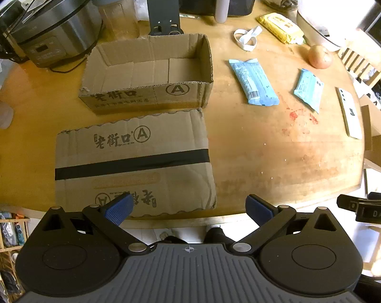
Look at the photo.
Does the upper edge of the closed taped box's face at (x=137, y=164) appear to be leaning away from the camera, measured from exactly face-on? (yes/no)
yes
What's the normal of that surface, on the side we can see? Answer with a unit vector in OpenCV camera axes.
[0.05, -0.23, -0.97]
